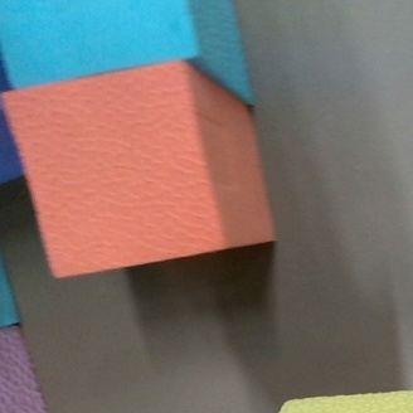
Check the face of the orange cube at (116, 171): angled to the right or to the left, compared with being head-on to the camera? left
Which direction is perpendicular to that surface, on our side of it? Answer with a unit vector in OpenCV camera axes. [-0.39, -0.03, -0.92]
